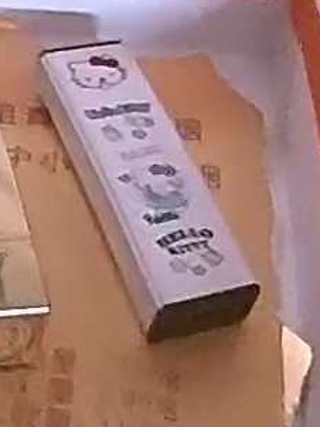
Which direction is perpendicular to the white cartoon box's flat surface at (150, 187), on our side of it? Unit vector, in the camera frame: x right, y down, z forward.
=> [0.20, -0.64, -0.74]
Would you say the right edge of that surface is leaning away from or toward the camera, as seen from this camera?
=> away
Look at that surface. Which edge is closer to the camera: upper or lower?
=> lower
